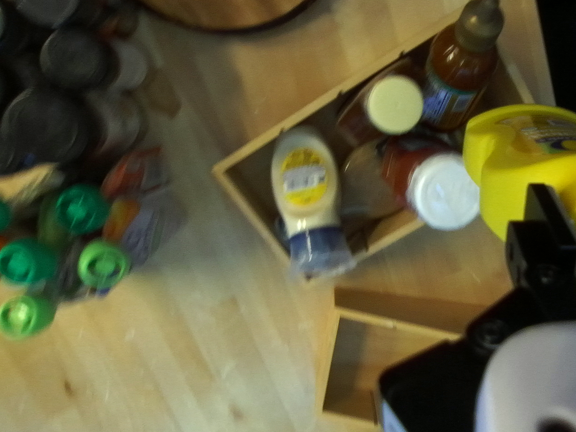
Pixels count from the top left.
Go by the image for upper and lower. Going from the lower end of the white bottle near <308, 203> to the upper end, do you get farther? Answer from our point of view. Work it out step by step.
Ends: upper <292, 127>; lower <323, 278>
Axis, lower to upper (right, down, forward): [-0.16, -0.92, 0.36]
Result: Yes.

